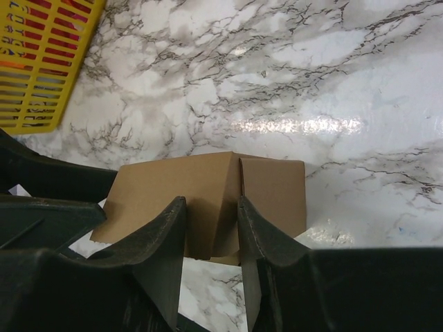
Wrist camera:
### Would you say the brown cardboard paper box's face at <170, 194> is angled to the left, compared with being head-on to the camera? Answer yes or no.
yes

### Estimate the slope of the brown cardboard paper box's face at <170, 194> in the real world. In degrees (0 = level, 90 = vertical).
26°

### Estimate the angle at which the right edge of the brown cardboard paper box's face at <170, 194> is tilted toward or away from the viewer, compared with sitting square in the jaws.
toward the viewer by 34°

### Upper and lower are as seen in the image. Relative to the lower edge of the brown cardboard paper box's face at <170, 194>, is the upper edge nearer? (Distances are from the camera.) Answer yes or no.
no

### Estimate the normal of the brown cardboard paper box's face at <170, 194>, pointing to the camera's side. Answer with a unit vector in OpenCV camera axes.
(-0.57, -0.41, -0.71)

